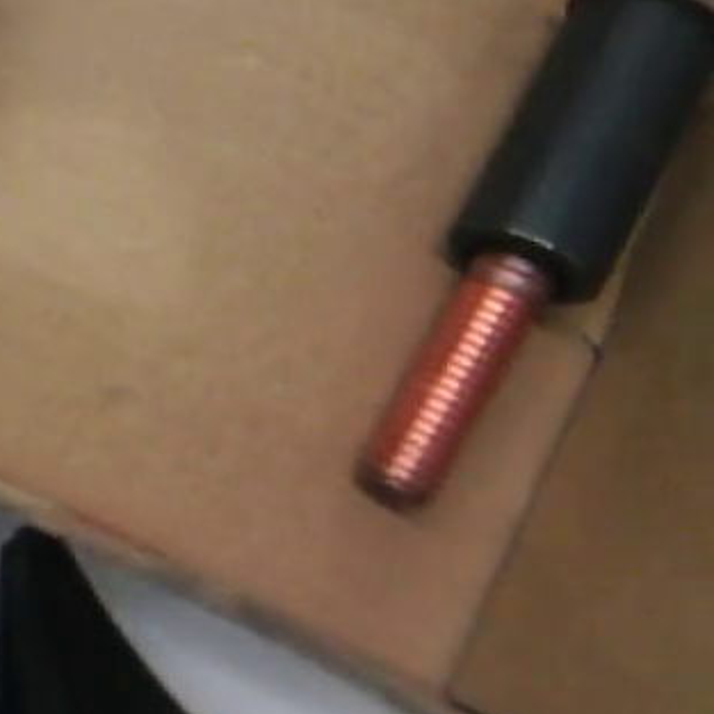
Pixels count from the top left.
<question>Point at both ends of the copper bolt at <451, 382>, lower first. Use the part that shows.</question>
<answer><382, 502> and <522, 258></answer>
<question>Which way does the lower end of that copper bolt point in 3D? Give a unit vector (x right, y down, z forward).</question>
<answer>x=-0.48, y=0.86, z=-0.20</answer>
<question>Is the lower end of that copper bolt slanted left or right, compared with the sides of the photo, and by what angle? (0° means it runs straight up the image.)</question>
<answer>left by 30 degrees</answer>
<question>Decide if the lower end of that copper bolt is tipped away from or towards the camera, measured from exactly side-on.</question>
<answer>towards</answer>
